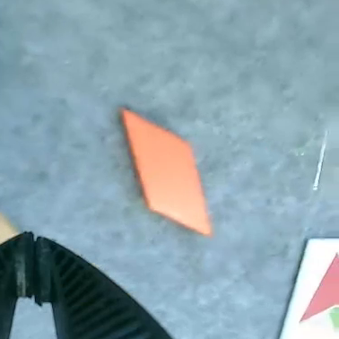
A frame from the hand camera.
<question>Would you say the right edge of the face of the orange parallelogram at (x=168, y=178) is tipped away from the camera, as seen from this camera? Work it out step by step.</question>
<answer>Normal (right, down, forward): (0.30, 0.28, -0.91)
Result: yes</answer>
